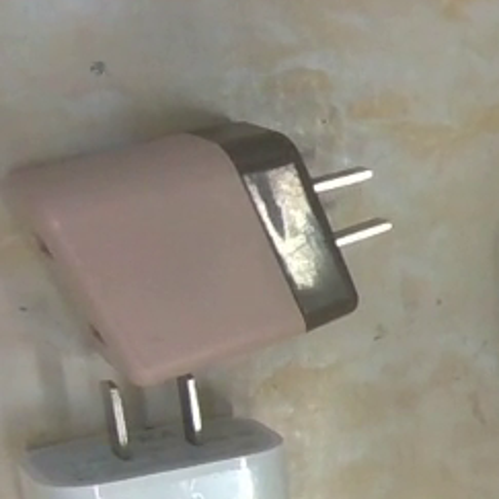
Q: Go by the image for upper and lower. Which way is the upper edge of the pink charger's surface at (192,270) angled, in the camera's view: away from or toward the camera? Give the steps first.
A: Normal (right, down, forward): (0.27, 0.18, -0.95)
Result: Toward.
